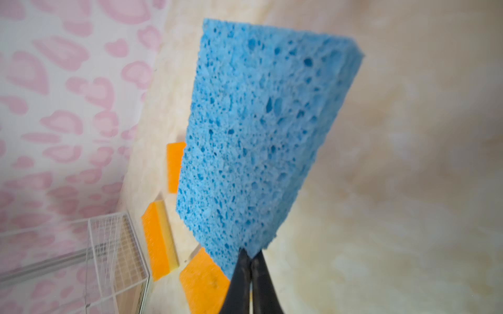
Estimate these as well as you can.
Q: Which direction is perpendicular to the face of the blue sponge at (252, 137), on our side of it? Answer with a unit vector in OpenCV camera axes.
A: (-0.66, 0.10, -0.75)
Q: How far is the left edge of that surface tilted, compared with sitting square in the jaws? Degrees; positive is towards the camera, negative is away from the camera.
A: -42
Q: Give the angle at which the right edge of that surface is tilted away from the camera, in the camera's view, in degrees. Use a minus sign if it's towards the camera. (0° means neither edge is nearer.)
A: -41
